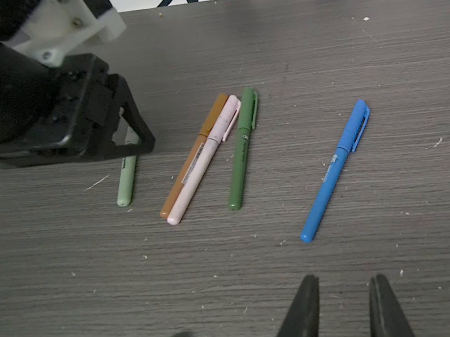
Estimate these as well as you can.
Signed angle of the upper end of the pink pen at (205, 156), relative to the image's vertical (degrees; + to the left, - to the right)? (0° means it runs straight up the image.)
-29
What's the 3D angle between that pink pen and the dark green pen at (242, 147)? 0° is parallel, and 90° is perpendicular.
17 degrees
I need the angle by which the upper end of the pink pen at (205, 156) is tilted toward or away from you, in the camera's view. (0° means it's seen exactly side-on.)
Away from me by 23 degrees
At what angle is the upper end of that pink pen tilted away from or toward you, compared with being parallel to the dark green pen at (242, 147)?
Toward me by 10 degrees
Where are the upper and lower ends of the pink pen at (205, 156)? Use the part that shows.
(238, 97) and (169, 223)
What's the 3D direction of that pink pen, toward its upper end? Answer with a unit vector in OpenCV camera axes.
[0.39, -0.84, 0.38]
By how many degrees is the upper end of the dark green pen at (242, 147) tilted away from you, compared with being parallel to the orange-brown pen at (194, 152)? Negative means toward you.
8
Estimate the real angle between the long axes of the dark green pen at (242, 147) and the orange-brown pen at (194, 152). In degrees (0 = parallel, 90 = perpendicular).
14 degrees
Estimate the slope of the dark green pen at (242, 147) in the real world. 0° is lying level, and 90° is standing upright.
1 degree
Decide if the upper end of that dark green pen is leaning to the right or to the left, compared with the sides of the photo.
To the right
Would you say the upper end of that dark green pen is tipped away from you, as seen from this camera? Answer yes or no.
Yes
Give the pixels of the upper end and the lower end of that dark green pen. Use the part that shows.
(250, 87) and (233, 210)
